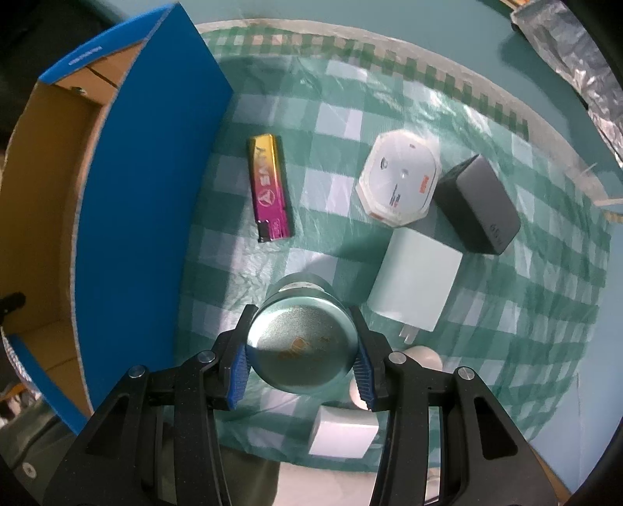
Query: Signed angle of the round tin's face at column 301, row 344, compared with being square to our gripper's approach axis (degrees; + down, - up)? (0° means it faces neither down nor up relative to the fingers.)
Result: -13
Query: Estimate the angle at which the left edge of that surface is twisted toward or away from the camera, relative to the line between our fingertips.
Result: Away by 1°.
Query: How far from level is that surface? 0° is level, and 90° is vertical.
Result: 4°.
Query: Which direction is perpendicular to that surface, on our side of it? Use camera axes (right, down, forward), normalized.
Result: (0.03, 0.04, -1.00)
